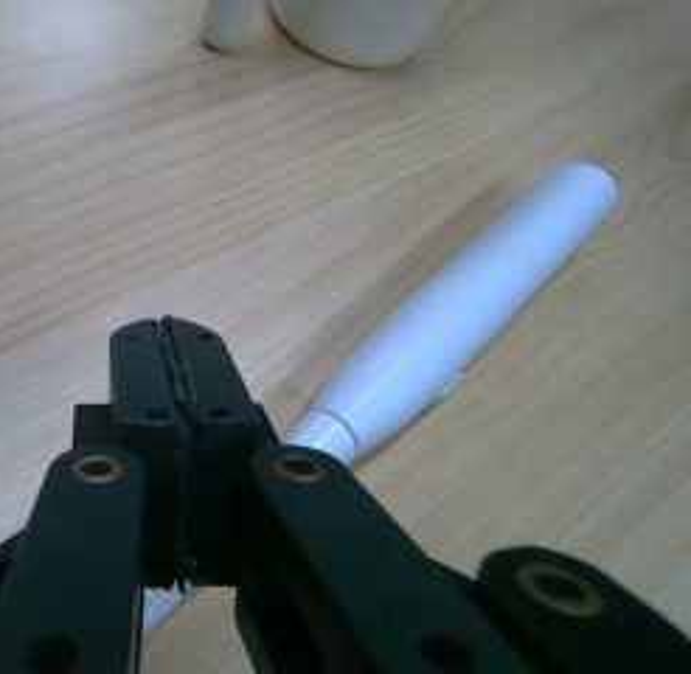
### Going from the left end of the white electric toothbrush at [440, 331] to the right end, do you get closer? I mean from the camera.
no

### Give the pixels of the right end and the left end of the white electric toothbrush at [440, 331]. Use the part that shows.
[605, 171] and [306, 460]

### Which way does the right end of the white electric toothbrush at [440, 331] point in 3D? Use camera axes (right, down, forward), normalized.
x=0.57, y=-0.54, z=0.61

